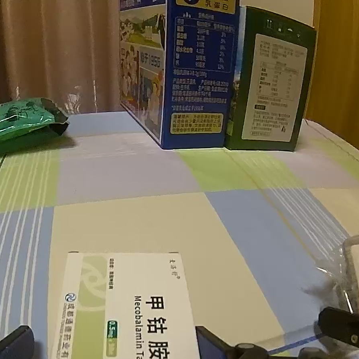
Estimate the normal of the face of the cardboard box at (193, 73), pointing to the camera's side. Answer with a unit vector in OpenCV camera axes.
[0.38, 0.47, -0.80]
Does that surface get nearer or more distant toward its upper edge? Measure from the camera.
Nearer.
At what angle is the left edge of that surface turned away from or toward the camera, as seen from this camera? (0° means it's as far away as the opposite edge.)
Toward by 26 deg.
